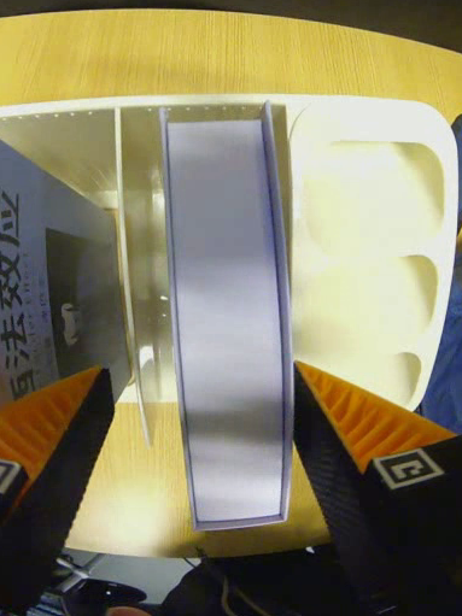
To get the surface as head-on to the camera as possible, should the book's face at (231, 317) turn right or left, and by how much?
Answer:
turn it left by 6 deg
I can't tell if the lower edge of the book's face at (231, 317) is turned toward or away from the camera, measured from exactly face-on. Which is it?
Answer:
away
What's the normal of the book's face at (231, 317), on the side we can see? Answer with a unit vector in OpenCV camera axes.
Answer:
x=0.11, y=0.15, z=-0.98
